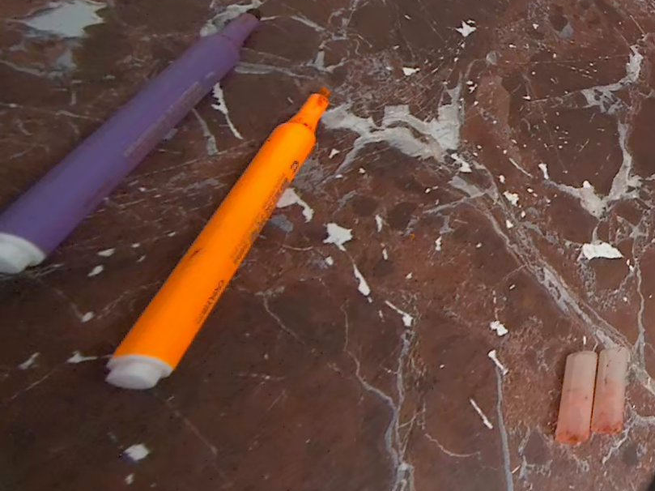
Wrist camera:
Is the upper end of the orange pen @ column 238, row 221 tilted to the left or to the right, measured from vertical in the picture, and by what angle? right by 33 deg
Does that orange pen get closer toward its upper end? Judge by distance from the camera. no
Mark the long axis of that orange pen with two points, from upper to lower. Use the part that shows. column 325, row 89 and column 127, row 388
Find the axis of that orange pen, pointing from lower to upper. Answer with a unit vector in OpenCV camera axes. [0.33, -0.85, 0.42]
